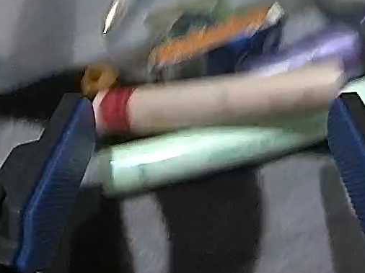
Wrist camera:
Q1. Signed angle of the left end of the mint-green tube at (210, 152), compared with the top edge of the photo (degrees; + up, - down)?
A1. -12

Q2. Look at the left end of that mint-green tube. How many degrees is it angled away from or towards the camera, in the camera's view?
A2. 5 degrees towards.

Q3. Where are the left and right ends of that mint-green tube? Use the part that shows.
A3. (88, 173) and (329, 123)

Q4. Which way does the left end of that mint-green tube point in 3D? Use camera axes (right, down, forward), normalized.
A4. [-0.98, 0.20, -0.02]

